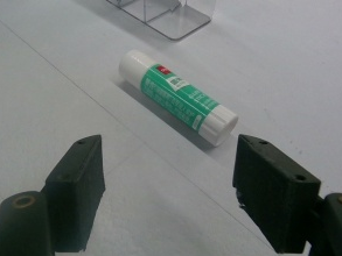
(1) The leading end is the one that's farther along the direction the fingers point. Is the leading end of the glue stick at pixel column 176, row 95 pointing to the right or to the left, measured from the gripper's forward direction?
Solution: to the left
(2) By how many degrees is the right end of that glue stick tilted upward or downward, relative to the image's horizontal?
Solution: 36° downward
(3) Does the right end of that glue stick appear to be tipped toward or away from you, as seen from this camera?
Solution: toward me
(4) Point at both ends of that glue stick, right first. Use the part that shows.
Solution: column 229, row 134 and column 123, row 57
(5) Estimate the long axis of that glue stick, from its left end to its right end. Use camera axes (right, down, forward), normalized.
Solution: [0.73, 0.59, -0.34]
